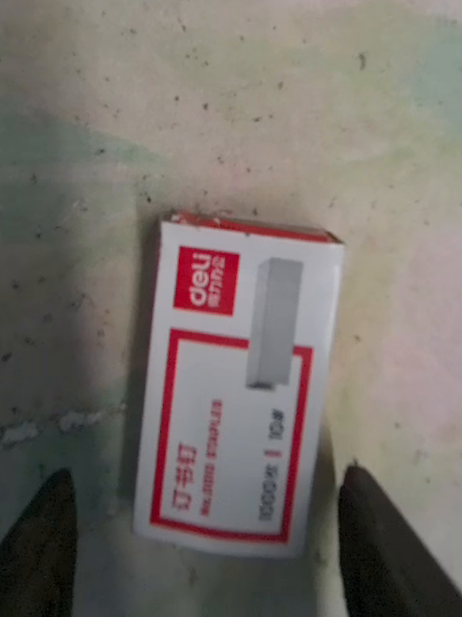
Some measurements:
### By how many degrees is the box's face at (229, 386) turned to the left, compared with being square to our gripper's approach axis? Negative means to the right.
2

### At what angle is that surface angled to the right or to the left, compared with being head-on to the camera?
To the right by 1°.

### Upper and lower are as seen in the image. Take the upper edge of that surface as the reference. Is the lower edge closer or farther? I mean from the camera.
Farther.

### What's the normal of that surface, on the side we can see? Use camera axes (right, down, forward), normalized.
[0.02, 0.28, -0.96]

